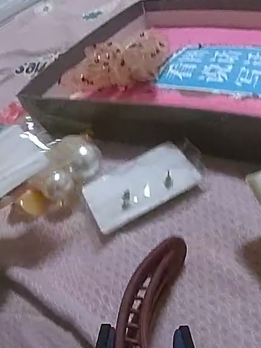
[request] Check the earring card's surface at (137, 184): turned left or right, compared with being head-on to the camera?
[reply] left
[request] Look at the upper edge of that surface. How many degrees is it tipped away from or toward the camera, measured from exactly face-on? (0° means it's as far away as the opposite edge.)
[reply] away from the camera by 42°
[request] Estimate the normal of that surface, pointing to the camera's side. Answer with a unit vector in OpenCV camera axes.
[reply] x=-0.28, y=-0.67, z=-0.69
